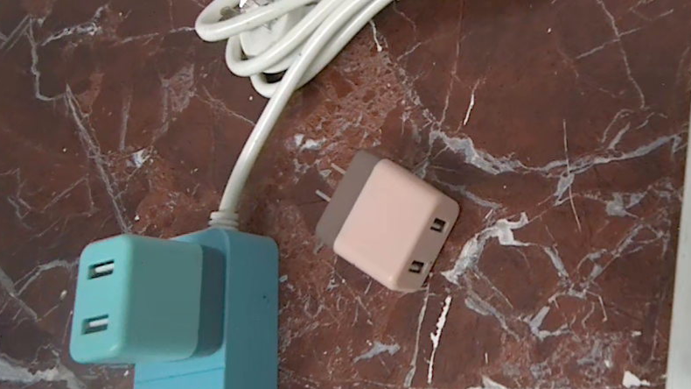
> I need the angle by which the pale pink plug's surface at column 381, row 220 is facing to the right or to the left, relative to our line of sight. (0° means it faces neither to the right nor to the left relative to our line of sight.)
30° left
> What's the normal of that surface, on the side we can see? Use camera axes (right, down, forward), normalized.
[-0.54, -0.18, -0.82]
